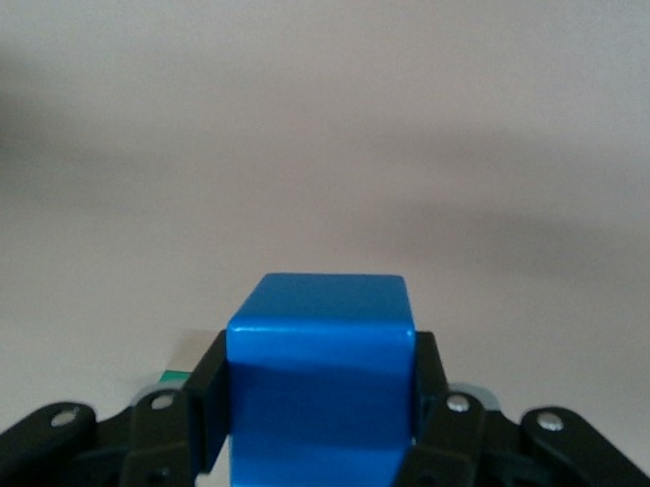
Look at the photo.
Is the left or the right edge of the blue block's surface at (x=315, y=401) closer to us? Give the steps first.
Normal (right, down, forward): (-0.12, 0.23, -0.97)
Result: Right
